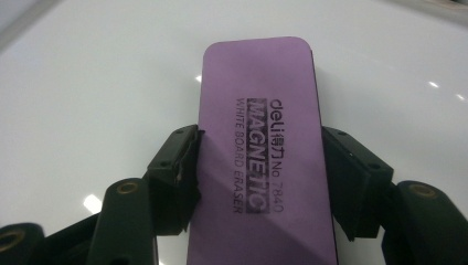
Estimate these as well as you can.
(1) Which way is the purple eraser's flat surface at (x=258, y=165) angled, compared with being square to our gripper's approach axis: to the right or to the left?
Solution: left
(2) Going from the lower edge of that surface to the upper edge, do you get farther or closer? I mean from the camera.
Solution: farther
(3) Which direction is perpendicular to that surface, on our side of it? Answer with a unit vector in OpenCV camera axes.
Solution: (-0.13, -0.31, -0.94)
